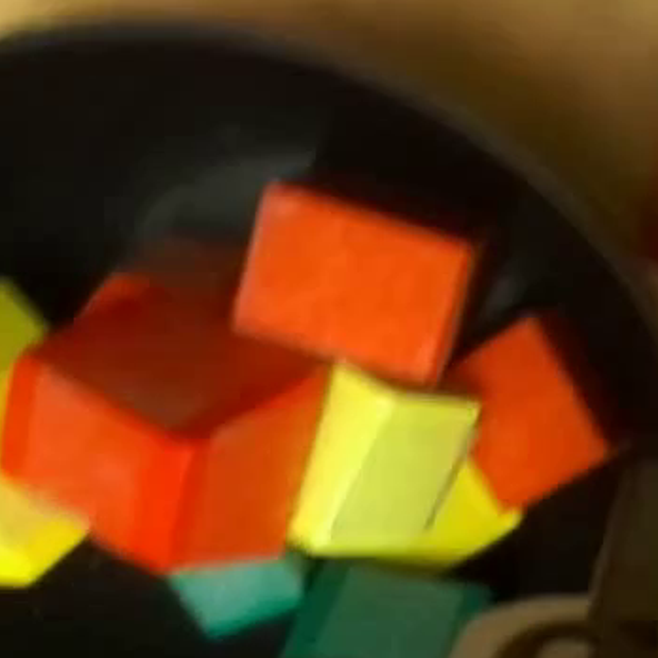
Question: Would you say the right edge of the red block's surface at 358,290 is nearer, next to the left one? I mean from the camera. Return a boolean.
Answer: True

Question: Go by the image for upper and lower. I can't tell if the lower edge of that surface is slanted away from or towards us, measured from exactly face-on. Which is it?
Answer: Away from us

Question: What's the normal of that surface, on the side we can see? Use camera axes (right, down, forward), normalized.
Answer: (-0.28, 0.31, -0.91)

